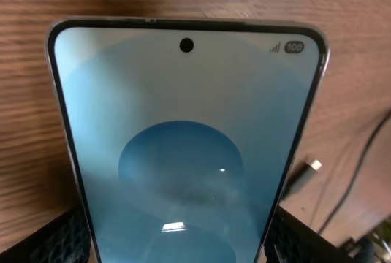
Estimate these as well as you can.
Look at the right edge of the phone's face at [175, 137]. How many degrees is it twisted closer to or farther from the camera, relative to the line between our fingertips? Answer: Farther from the camera by 2 degrees.
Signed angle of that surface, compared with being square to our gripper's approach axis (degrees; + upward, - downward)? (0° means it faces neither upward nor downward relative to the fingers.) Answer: -3
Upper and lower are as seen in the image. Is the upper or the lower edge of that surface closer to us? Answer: The upper edge.
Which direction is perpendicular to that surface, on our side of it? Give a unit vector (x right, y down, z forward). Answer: (0.10, 0.49, -0.87)
